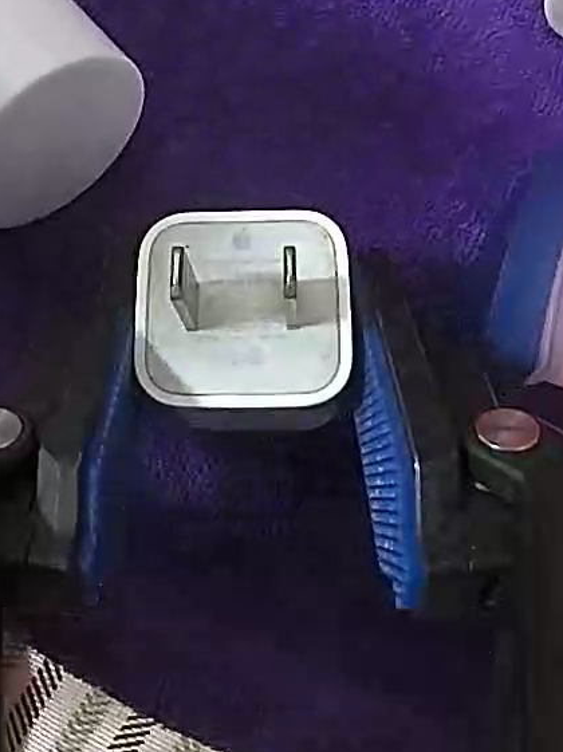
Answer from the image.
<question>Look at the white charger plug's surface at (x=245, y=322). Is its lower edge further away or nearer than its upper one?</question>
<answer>Nearer.</answer>
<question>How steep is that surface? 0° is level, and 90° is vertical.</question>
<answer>9 degrees.</answer>
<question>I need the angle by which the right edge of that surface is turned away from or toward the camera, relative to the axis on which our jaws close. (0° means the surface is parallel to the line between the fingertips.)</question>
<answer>7 degrees toward.</answer>
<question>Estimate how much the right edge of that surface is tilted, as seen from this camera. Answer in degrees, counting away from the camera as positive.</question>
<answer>-7</answer>
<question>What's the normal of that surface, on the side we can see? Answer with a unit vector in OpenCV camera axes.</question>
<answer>(-0.08, -0.31, -0.95)</answer>
